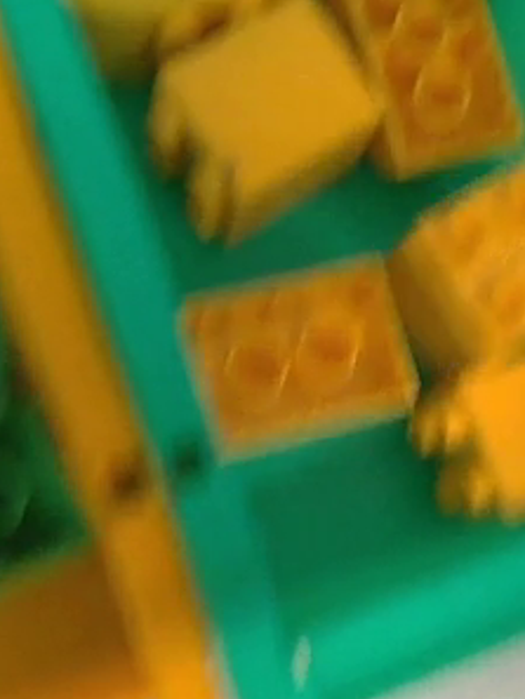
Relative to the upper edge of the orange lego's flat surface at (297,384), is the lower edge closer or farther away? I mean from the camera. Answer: Closer
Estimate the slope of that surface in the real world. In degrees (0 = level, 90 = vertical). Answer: 3°
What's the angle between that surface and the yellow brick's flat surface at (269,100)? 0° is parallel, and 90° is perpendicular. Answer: 2°
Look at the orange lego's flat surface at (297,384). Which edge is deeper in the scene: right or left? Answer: The right edge
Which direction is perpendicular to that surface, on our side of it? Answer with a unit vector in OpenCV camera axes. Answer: (0.16, -0.21, -0.97)
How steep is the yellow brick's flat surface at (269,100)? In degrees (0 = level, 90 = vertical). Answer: 1°
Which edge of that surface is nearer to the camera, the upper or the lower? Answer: The lower edge
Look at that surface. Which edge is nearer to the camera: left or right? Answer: The left edge
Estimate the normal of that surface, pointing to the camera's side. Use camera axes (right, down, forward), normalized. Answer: (0.13, -0.19, -0.97)
